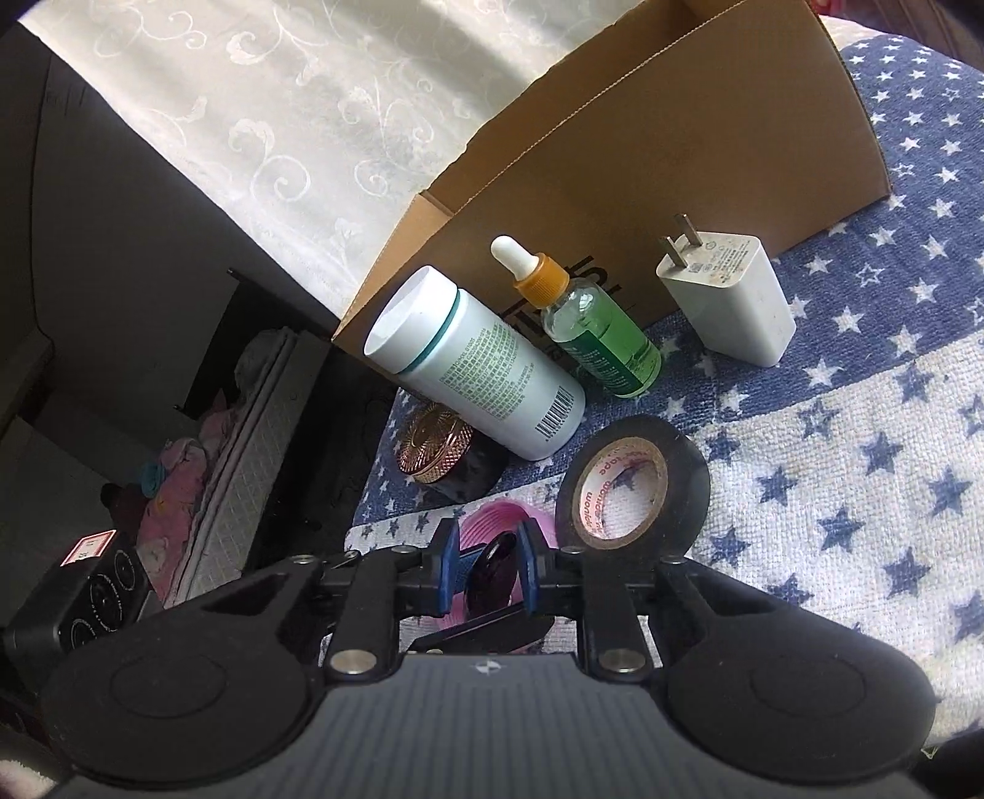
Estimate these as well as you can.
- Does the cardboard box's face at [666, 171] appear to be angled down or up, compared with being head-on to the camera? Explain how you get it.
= Normal (right, down, forward): [-0.11, 0.78, -0.62]
Result: down
